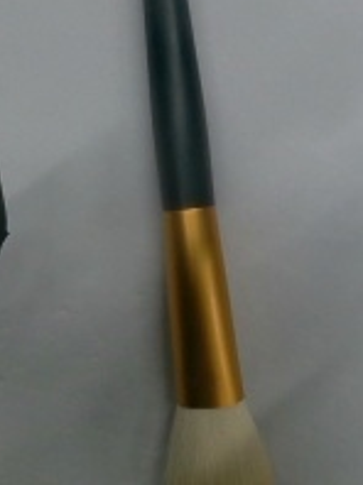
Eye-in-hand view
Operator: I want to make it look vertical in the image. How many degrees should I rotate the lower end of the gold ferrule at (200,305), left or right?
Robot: Turn it left by 7 degrees
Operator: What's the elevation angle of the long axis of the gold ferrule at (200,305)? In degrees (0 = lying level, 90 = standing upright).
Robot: 3 degrees
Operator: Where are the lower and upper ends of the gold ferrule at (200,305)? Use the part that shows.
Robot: (212,407) and (188,209)
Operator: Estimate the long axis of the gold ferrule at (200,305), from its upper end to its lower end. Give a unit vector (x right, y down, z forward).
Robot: (0.12, 0.99, 0.03)
